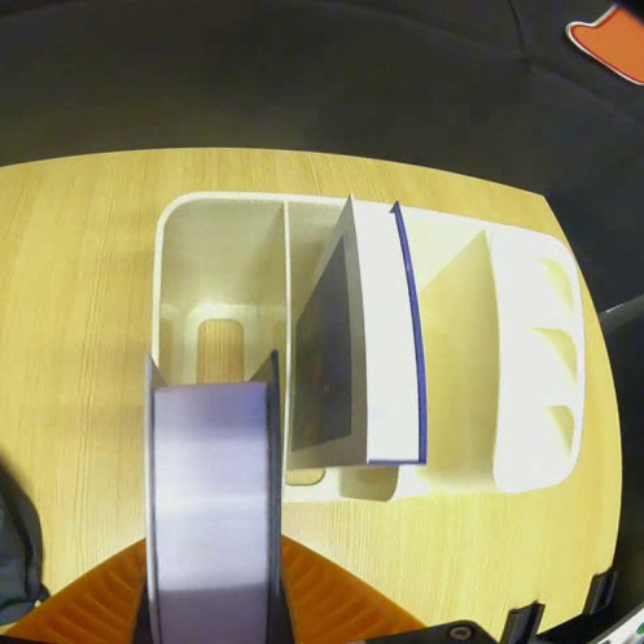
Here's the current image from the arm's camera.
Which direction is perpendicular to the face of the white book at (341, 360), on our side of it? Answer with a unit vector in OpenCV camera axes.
(-0.96, -0.10, -0.25)
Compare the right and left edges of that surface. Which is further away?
Left.
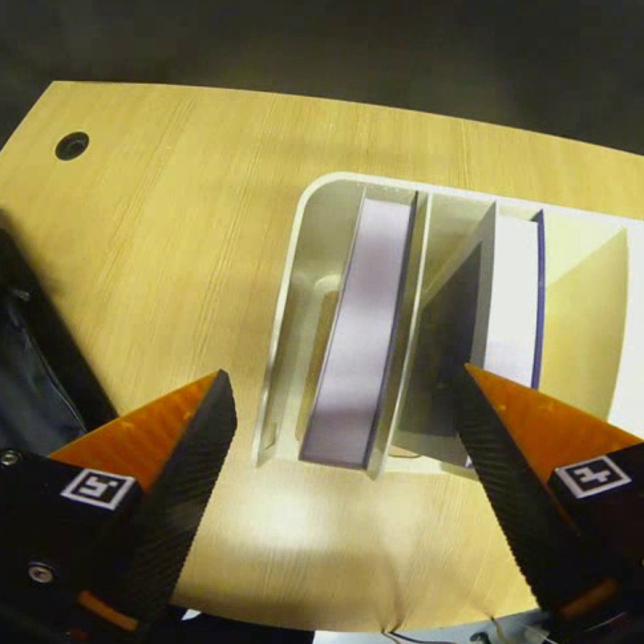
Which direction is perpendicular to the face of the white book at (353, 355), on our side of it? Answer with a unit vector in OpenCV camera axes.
(-0.02, -0.24, -0.97)
